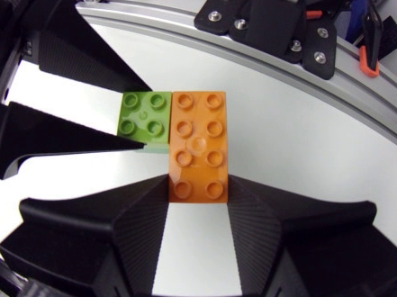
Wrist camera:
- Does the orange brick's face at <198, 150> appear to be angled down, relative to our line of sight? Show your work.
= Normal (right, down, forward): [-0.03, -0.17, -0.98]
Result: No.
